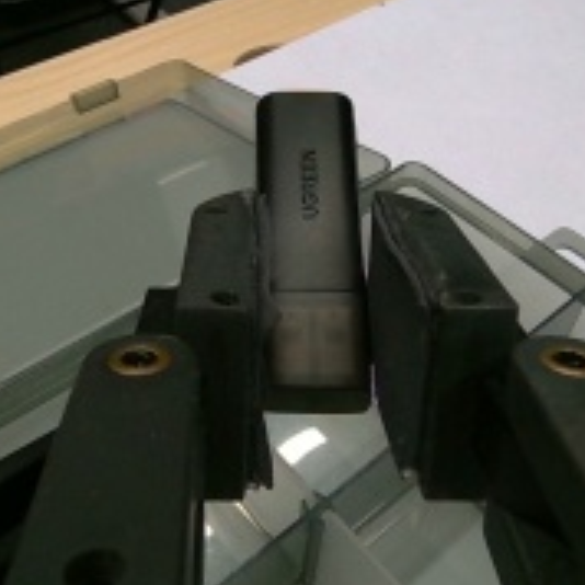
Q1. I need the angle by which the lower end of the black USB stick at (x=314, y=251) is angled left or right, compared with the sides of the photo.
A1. right by 5 degrees

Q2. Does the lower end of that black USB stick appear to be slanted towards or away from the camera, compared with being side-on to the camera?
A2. towards

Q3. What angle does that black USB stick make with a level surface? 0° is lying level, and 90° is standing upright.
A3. 17 degrees

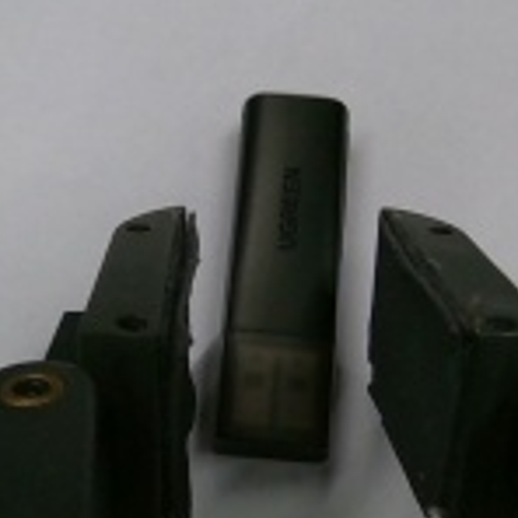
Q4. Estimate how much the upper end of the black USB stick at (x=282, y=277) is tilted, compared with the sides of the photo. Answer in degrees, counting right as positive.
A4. 5

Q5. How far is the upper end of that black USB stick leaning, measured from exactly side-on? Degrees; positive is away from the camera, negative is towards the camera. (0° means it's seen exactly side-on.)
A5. 30

